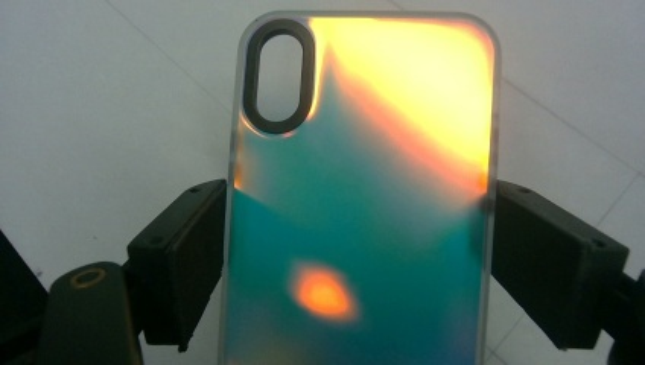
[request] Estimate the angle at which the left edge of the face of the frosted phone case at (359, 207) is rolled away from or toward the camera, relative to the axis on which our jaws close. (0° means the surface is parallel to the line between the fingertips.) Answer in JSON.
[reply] {"direction": "away", "degrees": 4}
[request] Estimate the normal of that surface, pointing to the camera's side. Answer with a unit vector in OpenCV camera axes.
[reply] [-0.06, 0.00, -1.00]
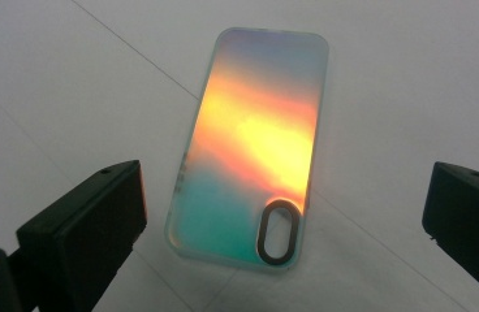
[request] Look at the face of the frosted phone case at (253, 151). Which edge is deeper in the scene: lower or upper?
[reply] the upper edge
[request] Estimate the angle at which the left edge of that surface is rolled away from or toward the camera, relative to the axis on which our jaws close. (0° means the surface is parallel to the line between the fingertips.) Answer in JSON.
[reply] {"direction": "away", "degrees": 5}
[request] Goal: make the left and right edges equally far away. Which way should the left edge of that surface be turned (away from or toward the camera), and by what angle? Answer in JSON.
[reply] {"turn": "toward", "degrees": 5}
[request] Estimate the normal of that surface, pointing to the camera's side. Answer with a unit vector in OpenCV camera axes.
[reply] [-0.14, -0.30, -0.94]
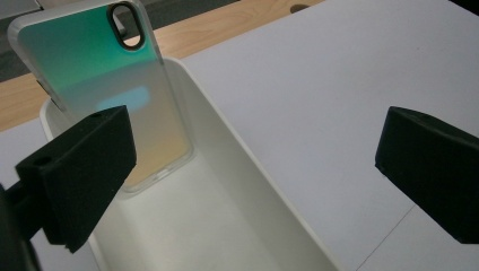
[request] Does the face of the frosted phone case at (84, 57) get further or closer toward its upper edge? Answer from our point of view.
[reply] closer
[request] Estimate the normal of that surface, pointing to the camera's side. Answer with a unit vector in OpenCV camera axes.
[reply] [0.62, 0.55, -0.56]
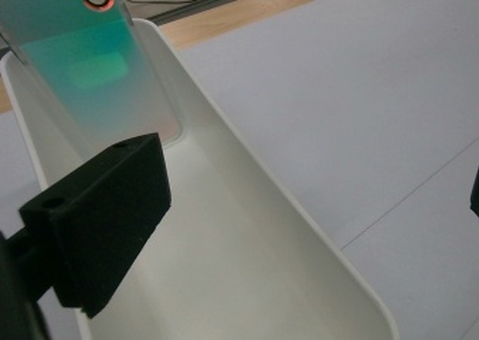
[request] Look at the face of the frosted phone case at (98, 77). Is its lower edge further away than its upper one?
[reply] yes
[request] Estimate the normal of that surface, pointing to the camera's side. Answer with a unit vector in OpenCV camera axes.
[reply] [0.43, 0.44, -0.79]
